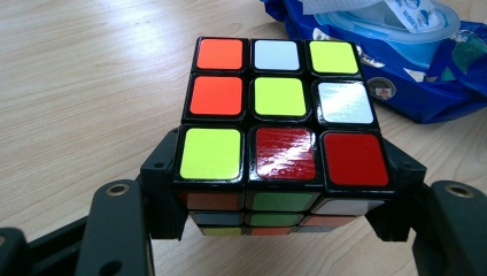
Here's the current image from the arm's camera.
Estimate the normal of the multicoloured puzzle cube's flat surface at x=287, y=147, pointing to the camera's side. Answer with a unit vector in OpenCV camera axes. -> [0.02, -0.44, -0.90]
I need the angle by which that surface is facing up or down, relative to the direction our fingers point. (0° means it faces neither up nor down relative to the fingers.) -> 43° up
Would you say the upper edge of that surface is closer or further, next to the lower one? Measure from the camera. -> further
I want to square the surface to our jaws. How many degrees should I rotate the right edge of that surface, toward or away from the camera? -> turn it 1° toward the camera
